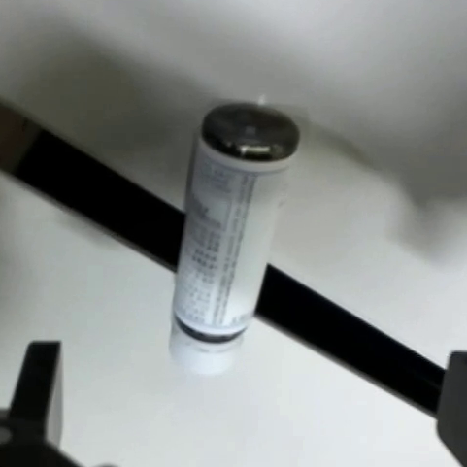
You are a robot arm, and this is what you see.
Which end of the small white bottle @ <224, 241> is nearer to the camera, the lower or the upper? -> Upper
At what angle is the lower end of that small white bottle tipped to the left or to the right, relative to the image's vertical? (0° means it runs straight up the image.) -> 12 degrees left
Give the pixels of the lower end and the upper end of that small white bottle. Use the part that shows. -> <197, 373> and <253, 103>
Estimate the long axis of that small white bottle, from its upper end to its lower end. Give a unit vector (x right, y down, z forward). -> (-0.16, 0.78, 0.60)
